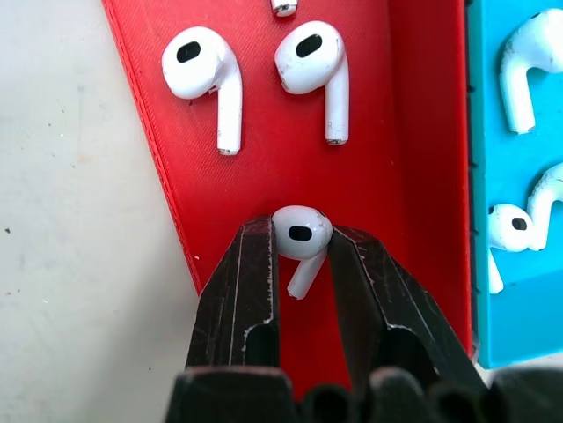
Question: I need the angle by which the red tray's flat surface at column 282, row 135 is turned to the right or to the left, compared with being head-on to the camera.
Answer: 5 deg right.

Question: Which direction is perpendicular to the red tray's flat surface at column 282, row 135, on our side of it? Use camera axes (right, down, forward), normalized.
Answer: [0.08, 0.31, -0.95]

